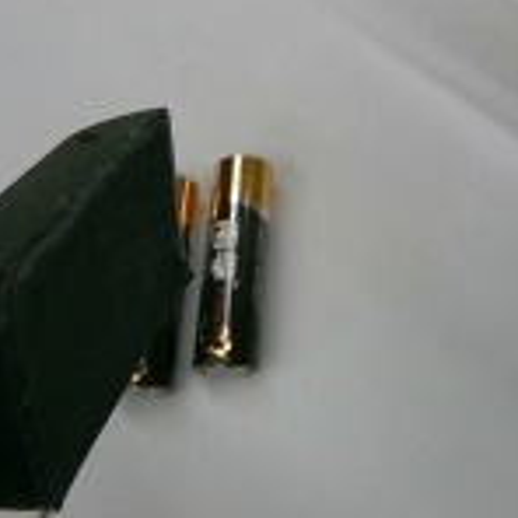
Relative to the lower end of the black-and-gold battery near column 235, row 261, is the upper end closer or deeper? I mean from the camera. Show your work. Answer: Ends: upper column 245, row 155; lower column 223, row 373
Axis, lower to upper (right, down, forward): x=0.06, y=-0.96, z=0.27
Result: deeper
